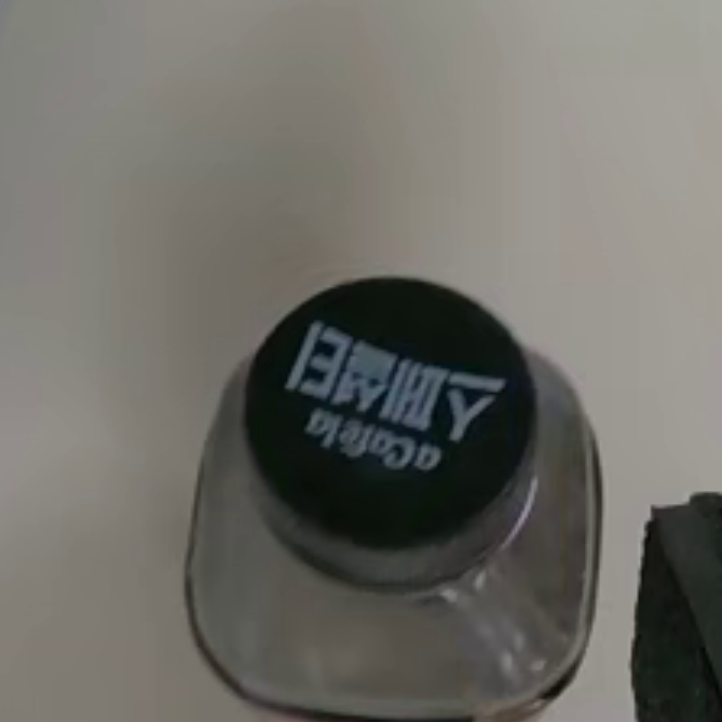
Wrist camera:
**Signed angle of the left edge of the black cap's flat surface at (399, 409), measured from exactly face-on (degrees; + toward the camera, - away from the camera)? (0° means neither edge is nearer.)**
0

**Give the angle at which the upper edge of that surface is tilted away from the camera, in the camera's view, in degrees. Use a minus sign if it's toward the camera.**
19

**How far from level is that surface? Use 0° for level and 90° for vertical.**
1 deg

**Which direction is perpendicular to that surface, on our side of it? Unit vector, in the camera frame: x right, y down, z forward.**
[-0.03, -0.36, -0.93]

